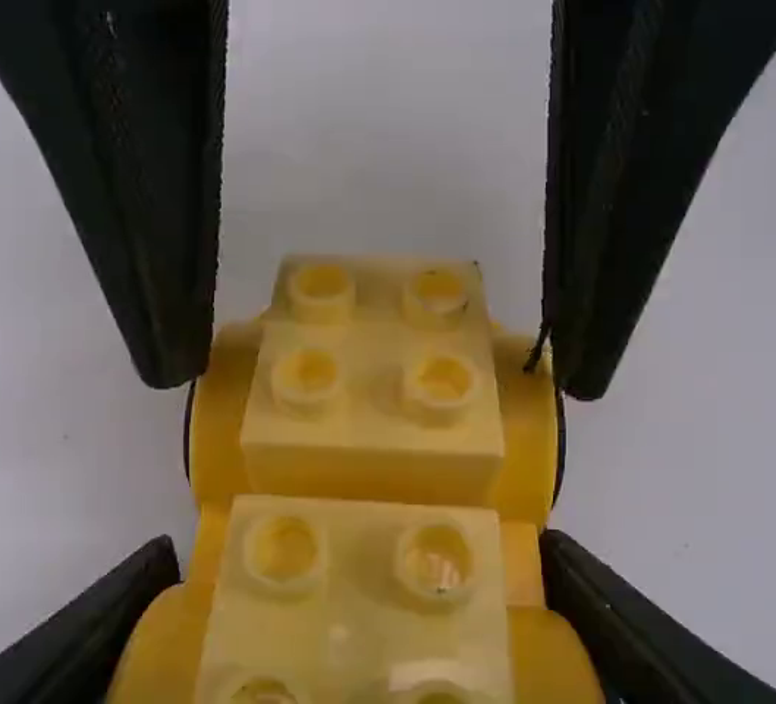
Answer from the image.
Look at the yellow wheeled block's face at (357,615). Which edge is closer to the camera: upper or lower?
Lower.
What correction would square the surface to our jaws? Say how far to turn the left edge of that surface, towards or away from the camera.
Turn it 1 degree away from the camera.
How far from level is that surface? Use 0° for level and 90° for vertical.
1 degree.
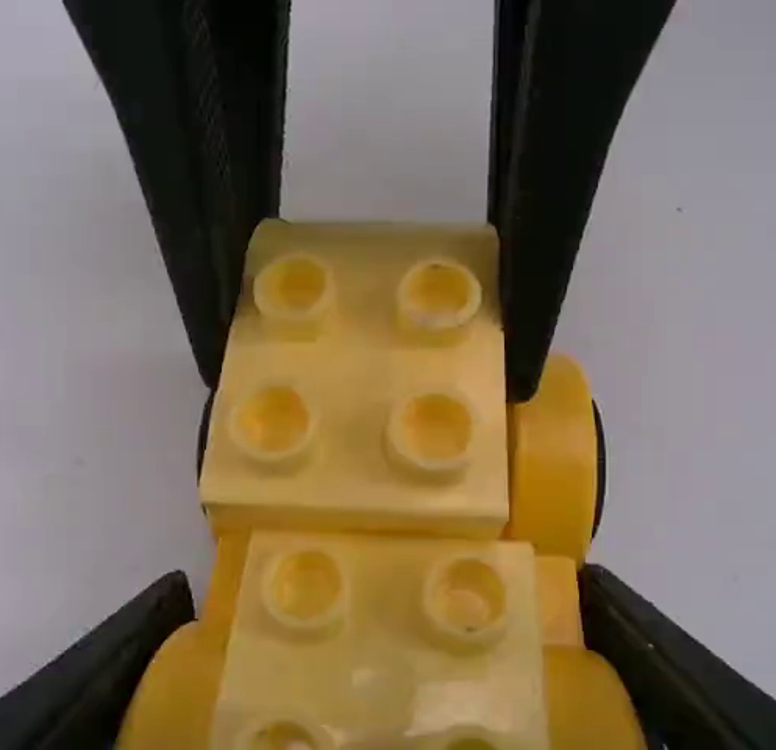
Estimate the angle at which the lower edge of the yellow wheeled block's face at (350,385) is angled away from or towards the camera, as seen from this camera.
19 degrees towards.
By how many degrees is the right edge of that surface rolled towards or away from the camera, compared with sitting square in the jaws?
2 degrees towards.
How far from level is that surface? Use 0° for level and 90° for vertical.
16 degrees.
